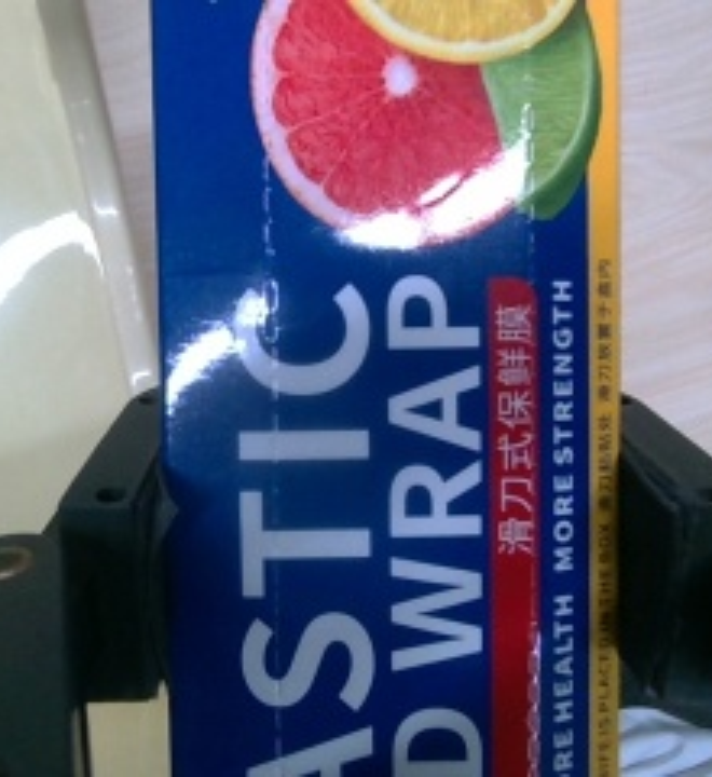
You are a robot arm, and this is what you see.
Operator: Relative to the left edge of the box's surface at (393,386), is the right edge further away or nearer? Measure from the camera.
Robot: Further away
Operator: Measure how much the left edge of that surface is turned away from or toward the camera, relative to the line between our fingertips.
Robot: Toward by 2 degrees
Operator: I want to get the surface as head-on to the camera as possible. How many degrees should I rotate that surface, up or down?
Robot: 0 degrees
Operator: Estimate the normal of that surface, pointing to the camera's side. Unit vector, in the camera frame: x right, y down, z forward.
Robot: [0.10, 0.01, -0.99]
